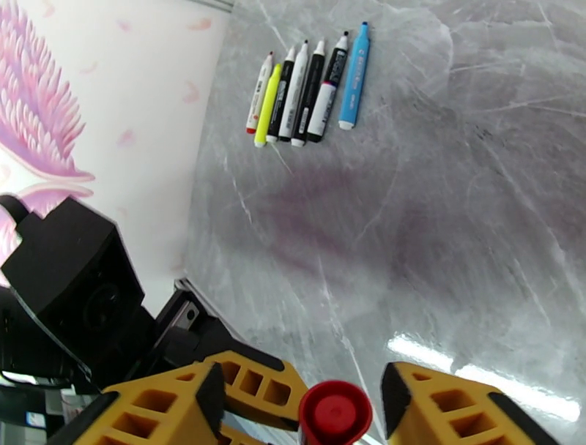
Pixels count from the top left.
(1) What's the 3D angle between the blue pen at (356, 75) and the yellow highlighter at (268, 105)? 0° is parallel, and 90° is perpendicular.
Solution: 1 degree.
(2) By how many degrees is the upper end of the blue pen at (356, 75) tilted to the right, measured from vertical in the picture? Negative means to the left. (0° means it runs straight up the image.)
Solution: 11
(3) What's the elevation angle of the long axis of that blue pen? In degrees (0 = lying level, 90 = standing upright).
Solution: 1 degree.
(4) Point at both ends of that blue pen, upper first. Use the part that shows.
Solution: (366, 22) and (344, 129)
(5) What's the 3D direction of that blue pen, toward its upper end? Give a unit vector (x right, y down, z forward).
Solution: x=0.21, y=-0.97, z=-0.16
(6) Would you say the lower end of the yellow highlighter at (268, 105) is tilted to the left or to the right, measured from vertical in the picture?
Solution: To the left.
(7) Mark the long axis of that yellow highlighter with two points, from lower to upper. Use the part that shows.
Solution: (258, 147) and (278, 63)
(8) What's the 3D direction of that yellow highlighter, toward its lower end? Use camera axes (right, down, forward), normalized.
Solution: x=-0.21, y=0.97, z=0.14
